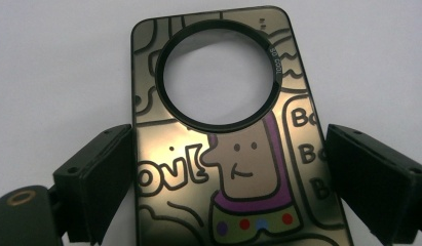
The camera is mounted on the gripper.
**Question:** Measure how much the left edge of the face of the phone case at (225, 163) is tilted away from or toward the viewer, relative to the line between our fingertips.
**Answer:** Away from the viewer by 2 degrees.

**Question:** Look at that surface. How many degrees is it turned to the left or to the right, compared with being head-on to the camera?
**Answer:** To the right by 4 degrees.

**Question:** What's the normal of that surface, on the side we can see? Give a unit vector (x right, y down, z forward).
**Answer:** (0.00, -0.28, -0.96)

